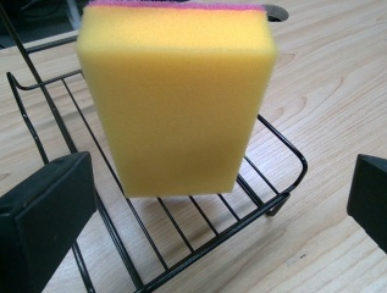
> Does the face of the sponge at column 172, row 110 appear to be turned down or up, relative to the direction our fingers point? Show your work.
Normal (right, down, forward): x=0.04, y=0.79, z=-0.61
Fingers: x=0.00, y=-0.30, z=0.95
Result: down
